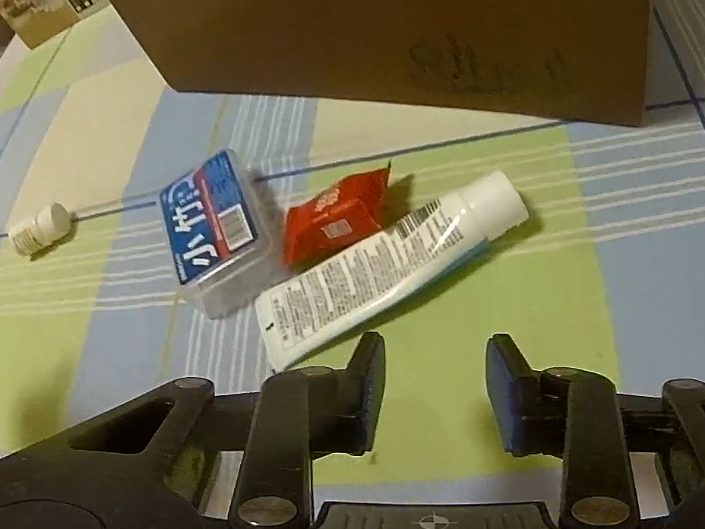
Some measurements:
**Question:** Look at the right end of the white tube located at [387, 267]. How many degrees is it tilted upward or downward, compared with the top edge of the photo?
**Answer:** Upward by 31 degrees

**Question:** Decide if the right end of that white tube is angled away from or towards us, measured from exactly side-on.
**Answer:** Towards us

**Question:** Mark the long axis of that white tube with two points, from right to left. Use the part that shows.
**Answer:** [516, 189] and [257, 345]

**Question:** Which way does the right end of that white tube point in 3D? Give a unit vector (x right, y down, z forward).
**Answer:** [0.81, -0.50, -0.30]

